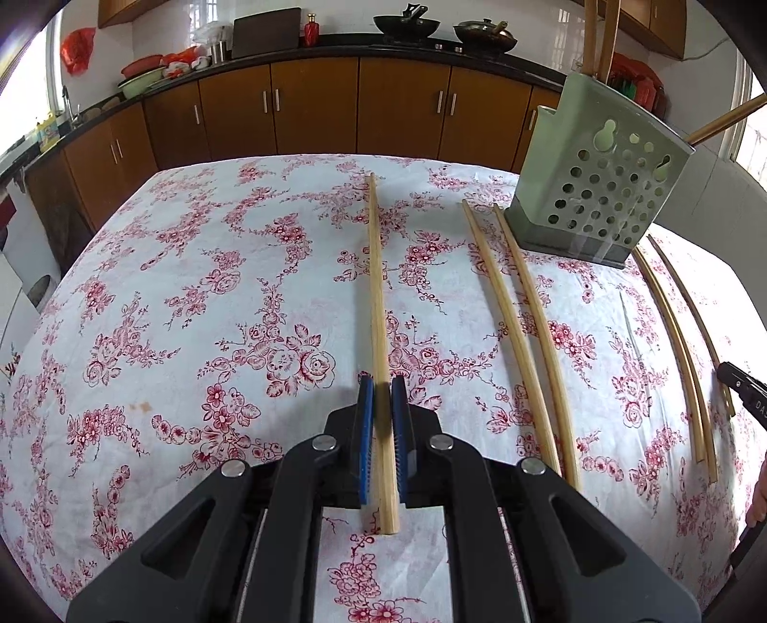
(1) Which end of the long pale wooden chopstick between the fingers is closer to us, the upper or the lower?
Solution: The lower end
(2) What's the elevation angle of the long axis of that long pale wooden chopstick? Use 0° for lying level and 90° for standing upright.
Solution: 1 degree
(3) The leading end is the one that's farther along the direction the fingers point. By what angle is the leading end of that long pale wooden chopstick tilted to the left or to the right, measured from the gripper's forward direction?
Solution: To the left by 3 degrees
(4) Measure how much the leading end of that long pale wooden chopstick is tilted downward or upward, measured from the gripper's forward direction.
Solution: Upward by 36 degrees
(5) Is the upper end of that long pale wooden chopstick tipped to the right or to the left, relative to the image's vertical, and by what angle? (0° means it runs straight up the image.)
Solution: To the left by 3 degrees
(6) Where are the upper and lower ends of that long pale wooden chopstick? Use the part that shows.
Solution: (371, 174) and (389, 534)
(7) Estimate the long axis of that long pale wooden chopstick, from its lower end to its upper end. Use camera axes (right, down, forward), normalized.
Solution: x=-0.05, y=-0.78, z=0.63
